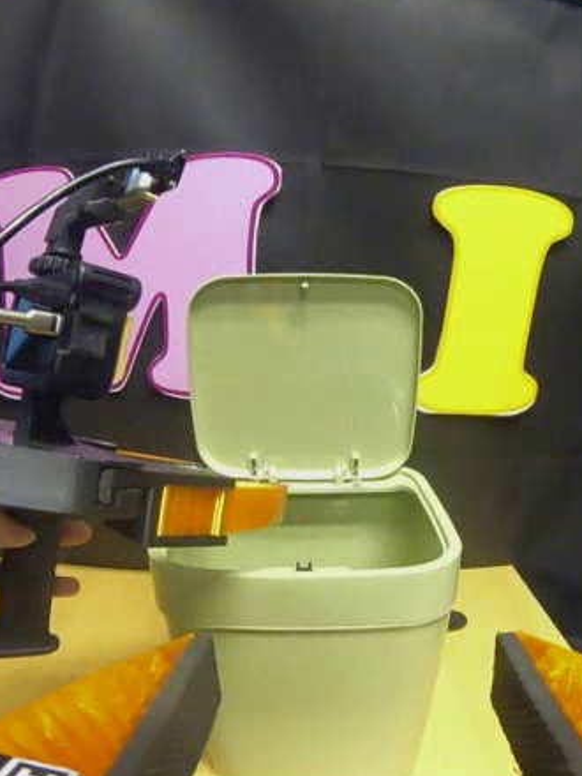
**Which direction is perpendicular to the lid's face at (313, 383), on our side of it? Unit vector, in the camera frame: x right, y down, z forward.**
[-0.04, 0.32, -0.94]

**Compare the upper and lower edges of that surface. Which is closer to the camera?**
Upper.

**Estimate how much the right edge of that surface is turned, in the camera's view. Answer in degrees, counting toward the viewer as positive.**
0

